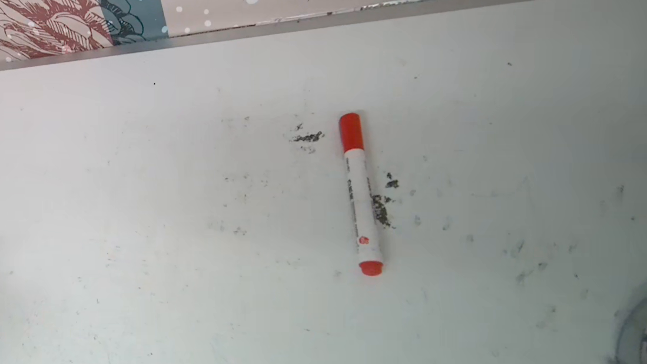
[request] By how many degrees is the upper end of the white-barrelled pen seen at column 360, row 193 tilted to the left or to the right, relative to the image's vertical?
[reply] Left by 9°.
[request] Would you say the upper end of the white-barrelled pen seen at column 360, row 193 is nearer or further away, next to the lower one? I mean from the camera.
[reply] Further away.
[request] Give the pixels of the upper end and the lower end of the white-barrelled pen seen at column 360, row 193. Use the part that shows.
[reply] column 348, row 113 and column 373, row 275
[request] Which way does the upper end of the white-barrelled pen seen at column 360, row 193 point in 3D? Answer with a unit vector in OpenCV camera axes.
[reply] [-0.09, -0.87, 0.49]
